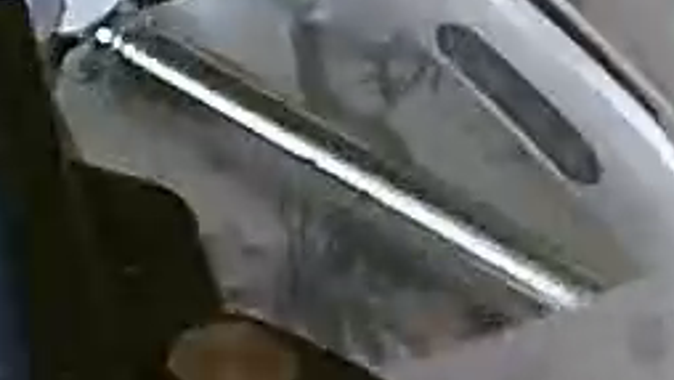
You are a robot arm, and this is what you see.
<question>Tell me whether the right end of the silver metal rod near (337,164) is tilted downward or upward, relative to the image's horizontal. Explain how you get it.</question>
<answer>Ends: right (584,310); left (90,14)
Result: downward</answer>
